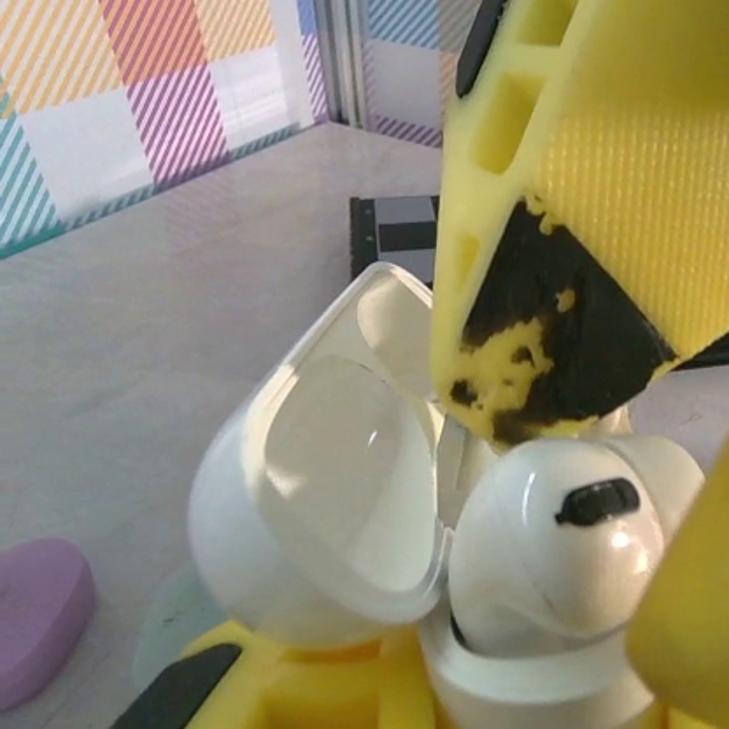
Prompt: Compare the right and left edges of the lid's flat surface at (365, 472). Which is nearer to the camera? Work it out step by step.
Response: Normal (right, down, forward): x=0.57, y=-0.68, z=-0.46
Result: the left edge

